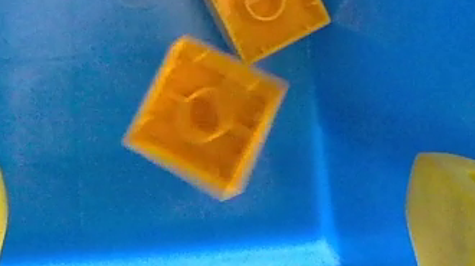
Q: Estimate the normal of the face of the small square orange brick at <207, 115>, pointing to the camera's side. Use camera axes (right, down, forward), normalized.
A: x=0.08, y=-0.04, z=-1.00
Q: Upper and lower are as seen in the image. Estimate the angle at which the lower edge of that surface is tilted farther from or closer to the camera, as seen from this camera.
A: closer by 4°
